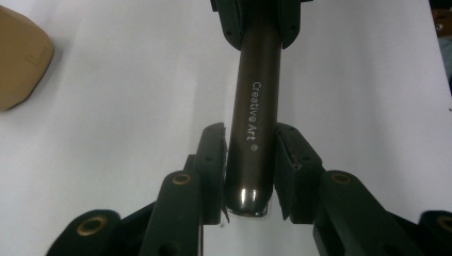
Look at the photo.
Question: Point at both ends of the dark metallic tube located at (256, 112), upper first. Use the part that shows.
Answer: (266, 0) and (245, 216)

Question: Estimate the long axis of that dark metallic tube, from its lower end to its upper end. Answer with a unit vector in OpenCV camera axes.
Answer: (0.12, -0.98, 0.16)

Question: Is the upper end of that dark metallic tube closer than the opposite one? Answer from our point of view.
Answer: No

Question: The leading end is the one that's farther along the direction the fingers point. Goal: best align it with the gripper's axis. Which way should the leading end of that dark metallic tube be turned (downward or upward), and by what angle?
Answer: Turn it down by 63 degrees

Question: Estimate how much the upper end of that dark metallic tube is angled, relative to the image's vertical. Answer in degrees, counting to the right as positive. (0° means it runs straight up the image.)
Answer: 6

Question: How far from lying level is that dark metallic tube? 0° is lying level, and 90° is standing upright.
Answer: 11 degrees

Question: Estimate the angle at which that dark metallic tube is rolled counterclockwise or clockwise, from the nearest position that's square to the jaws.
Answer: CW by 7 degrees

